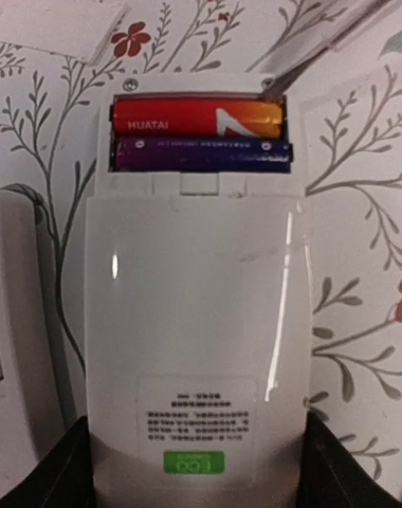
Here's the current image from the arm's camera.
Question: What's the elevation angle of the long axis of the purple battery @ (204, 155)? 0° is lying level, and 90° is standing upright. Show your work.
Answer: Ends: right (292, 158); left (115, 156)
Axis, left to right (right, down, forward): (1.00, 0.01, -0.02)
Up: (-0.16, -0.01, -0.99)
Result: 8 degrees.

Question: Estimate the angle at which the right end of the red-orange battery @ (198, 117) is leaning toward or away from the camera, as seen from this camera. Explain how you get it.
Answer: Ends: right (284, 121); left (112, 118)
Axis, left to right (right, down, forward): (1.00, 0.02, 0.00)
Result: Toward the camera by 1 degree.

